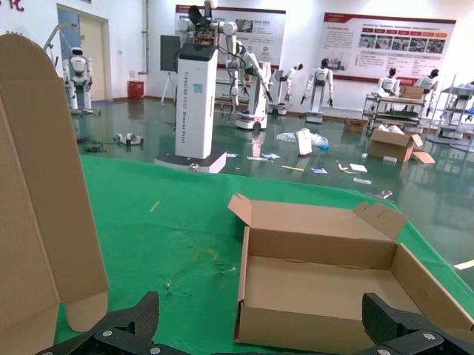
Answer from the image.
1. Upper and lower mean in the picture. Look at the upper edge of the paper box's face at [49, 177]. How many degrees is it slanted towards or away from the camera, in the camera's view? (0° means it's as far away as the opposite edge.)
Towards by 17 degrees.
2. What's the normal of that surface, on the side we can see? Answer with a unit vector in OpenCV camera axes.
[0.54, 0.28, -0.79]
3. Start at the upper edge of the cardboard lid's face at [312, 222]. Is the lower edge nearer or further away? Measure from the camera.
Nearer.
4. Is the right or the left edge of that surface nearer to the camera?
Left.
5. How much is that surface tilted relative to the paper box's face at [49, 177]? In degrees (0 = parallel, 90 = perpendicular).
88 degrees.
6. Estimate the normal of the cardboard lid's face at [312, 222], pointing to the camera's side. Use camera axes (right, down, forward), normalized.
[0.08, -0.96, -0.25]
